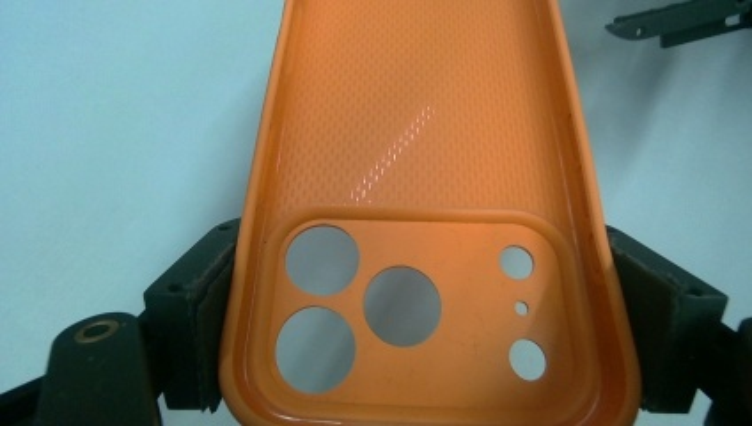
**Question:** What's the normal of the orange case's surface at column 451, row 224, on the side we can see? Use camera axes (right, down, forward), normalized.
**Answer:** x=0.04, y=-0.39, z=-0.92

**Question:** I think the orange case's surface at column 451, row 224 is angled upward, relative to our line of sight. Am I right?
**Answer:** Yep

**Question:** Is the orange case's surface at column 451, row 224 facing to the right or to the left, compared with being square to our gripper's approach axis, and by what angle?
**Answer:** 3° to the right

